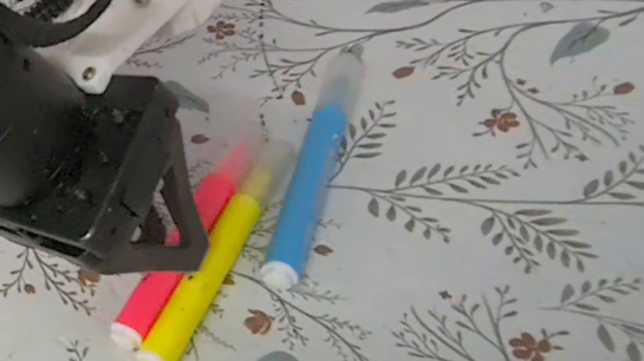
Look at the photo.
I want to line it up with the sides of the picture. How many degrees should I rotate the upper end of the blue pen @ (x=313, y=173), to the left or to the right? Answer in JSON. {"turn": "left", "degrees": 17}
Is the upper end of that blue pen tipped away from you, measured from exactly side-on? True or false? true
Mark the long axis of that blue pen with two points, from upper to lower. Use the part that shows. (x=350, y=50) and (x=276, y=291)
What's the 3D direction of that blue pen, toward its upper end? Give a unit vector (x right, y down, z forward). x=0.21, y=-0.75, z=0.63
